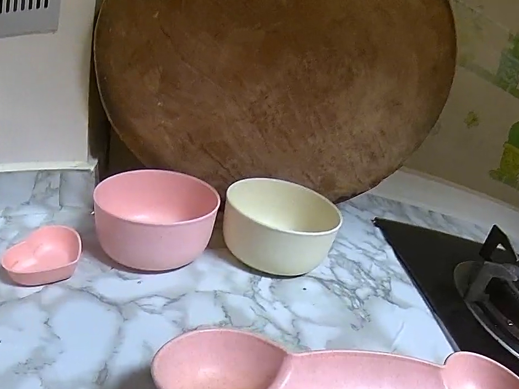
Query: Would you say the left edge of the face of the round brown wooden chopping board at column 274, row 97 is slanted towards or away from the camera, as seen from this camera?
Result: towards the camera
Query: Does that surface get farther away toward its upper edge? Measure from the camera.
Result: no
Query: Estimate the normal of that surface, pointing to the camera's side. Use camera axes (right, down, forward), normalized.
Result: [0.26, 0.49, -0.83]
